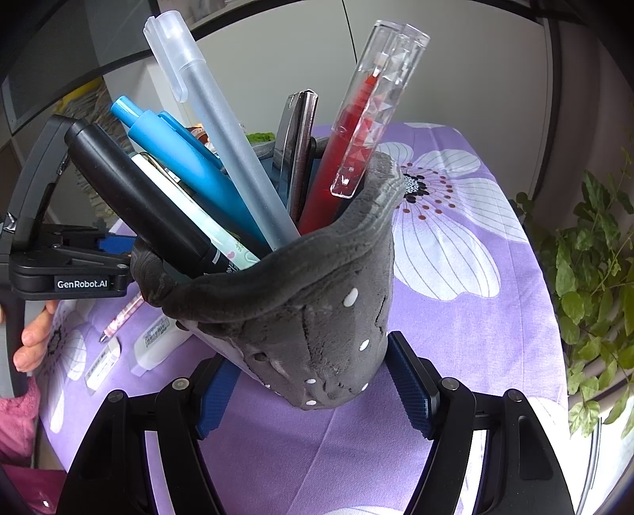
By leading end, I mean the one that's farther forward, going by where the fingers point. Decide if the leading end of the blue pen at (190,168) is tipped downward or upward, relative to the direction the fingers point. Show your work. Ends: right (266,241); left (118,97)
Axis, left to right (right, down, forward): [0.55, 0.58, 0.60]
Fingers: [-0.01, -0.20, 0.98]
Result: down
